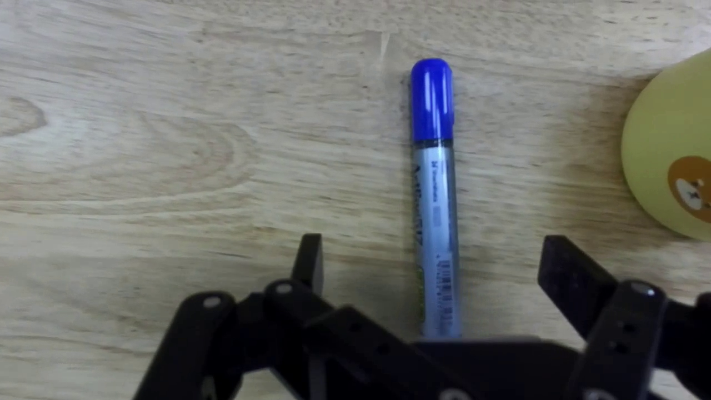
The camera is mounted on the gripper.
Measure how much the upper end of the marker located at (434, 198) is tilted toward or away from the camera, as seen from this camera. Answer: 0°.
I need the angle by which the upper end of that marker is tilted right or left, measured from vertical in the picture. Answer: 2° left.
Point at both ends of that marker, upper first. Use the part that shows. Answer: (428, 58) and (440, 338)
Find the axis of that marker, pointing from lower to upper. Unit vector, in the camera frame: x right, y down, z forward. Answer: x=-0.04, y=-1.00, z=0.01
